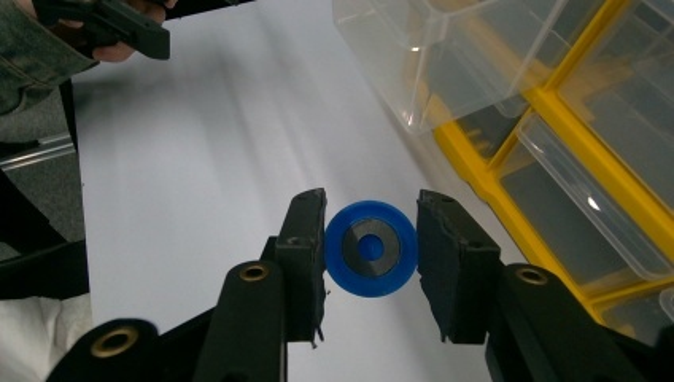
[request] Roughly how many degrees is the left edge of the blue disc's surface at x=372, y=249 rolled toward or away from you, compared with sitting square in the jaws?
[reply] 4 deg away from me
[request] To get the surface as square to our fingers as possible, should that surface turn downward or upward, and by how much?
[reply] Turn it 26 deg downward
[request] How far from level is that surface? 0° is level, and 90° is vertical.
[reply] 20 deg
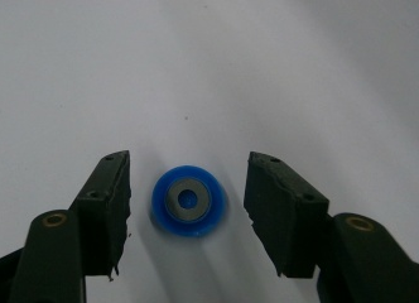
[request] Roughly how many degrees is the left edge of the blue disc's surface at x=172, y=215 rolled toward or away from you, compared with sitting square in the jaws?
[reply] 10 deg away from me
